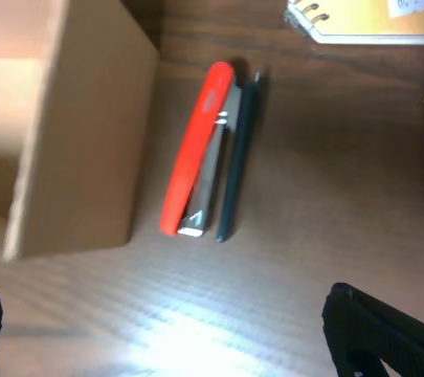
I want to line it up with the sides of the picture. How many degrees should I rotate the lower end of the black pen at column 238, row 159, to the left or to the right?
turn it 11° to the right
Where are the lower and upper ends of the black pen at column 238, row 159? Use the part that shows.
column 222, row 242 and column 255, row 71
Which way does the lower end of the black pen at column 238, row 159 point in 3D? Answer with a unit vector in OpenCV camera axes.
(-0.19, 0.98, 0.00)
